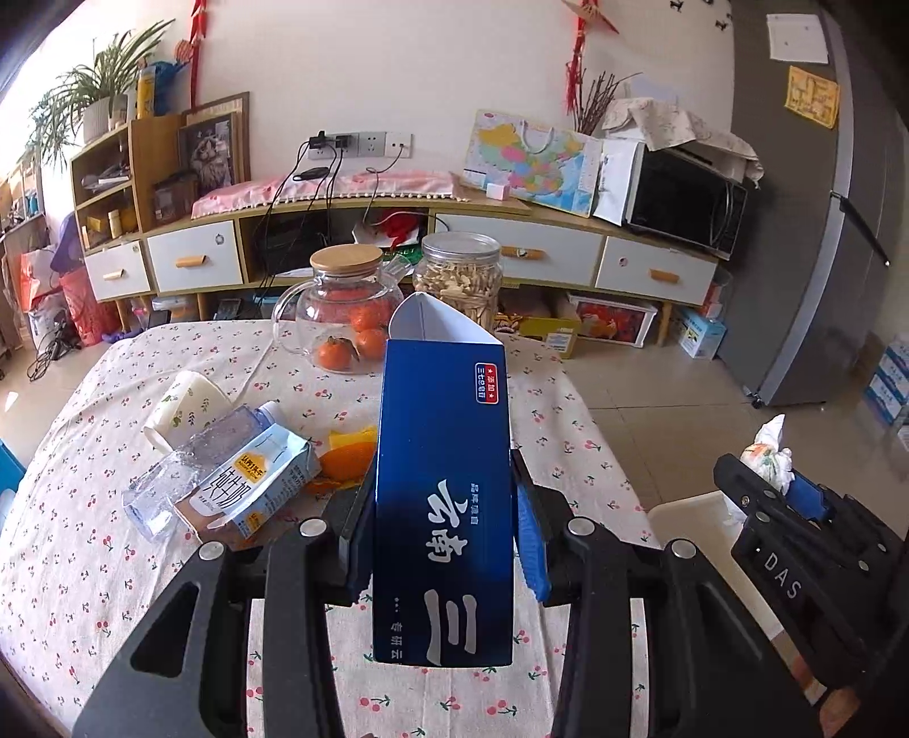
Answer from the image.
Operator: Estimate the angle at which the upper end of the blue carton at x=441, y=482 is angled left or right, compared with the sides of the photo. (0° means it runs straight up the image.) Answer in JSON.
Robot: {"direction": "none", "degrees": 0}
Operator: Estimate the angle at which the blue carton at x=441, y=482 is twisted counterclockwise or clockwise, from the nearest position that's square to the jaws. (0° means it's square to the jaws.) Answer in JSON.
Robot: {"direction": "none", "degrees": 0}
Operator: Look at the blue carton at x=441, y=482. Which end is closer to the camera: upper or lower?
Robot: Lower.
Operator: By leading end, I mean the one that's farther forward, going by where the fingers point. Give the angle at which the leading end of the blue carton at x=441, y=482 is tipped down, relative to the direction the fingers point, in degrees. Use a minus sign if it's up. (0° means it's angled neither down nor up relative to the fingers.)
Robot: -51
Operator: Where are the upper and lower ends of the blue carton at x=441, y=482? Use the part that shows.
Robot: x=443, y=293 and x=440, y=667
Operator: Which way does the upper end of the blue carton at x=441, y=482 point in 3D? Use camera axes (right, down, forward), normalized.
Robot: (0.00, -0.91, 0.42)
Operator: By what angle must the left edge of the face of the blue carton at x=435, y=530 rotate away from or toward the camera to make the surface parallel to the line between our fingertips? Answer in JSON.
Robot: {"turn": "away", "degrees": 4}
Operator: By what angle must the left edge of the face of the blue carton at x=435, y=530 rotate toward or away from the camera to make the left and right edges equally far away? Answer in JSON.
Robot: {"turn": "away", "degrees": 3}
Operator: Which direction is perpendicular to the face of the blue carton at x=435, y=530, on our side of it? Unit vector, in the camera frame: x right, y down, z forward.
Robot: (0.10, -0.43, -0.90)
